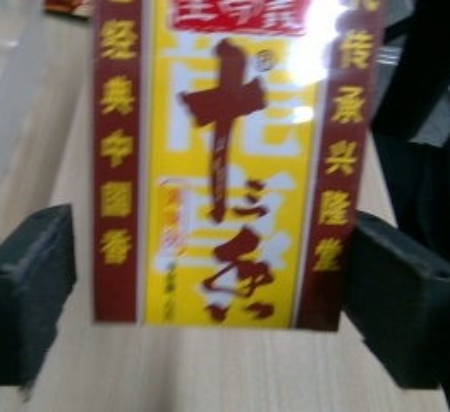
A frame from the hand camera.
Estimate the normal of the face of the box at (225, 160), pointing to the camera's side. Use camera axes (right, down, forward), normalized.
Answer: (0.13, 0.18, -0.98)
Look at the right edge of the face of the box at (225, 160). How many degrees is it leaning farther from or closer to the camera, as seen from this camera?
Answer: farther by 7°
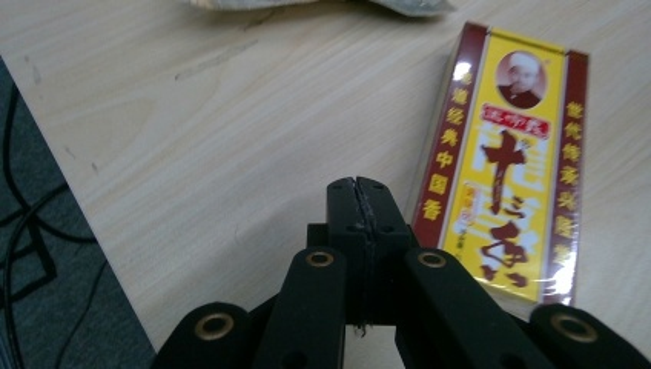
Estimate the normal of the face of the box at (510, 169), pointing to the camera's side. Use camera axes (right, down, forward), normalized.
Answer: (-0.01, -0.35, -0.94)
